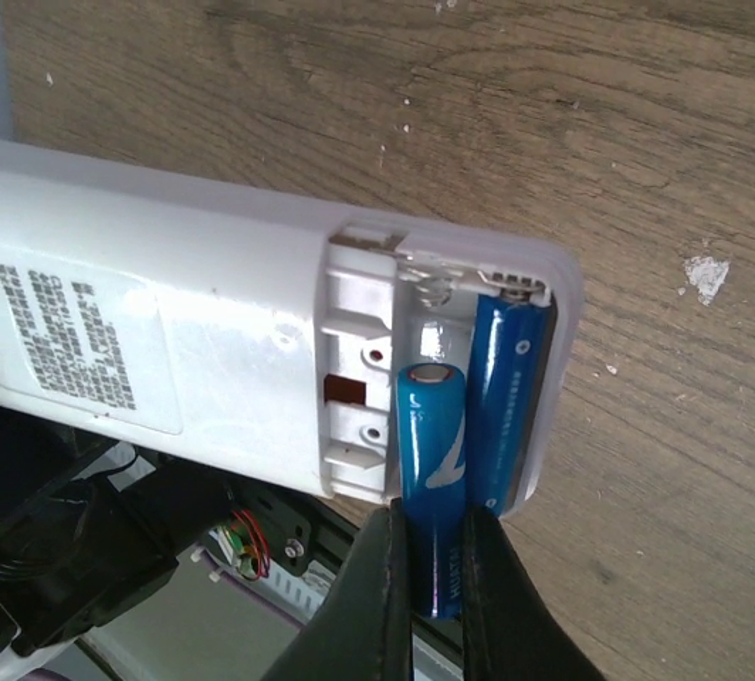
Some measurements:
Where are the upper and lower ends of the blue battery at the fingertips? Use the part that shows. 424,363 and 440,618
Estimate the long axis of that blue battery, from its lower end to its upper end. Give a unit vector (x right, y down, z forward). [-0.08, -0.94, -0.32]
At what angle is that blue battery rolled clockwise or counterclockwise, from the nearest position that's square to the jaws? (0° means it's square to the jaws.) 2 deg counterclockwise
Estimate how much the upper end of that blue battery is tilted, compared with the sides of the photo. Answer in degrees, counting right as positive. -4
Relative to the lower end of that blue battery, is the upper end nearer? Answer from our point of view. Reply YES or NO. YES
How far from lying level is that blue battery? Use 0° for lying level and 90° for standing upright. 1 deg
